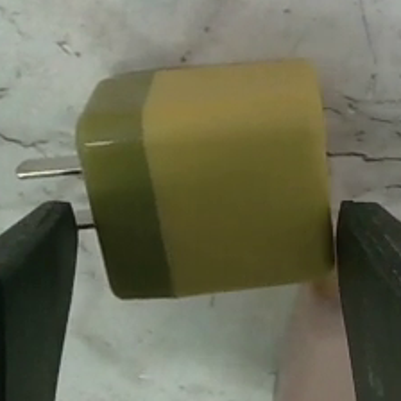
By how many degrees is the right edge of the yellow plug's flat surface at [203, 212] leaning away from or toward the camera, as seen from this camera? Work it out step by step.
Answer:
Normal (right, down, forward): [-0.05, 0.46, -0.89]
Result: Toward the camera by 3 degrees.
